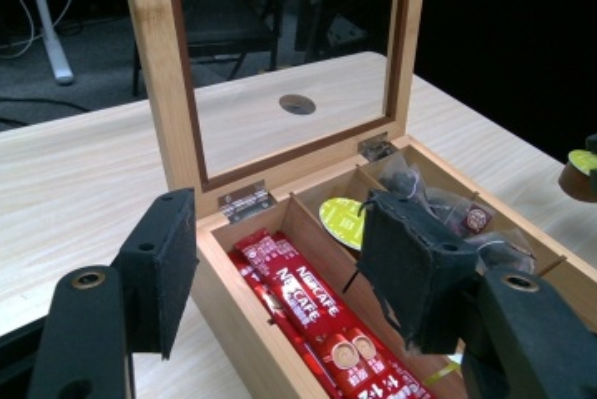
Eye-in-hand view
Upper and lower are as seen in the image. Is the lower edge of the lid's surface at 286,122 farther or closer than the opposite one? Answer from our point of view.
farther
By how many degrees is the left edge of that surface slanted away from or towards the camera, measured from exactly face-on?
towards by 40 degrees
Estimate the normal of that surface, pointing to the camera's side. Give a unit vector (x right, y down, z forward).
x=0.66, y=0.29, z=-0.69
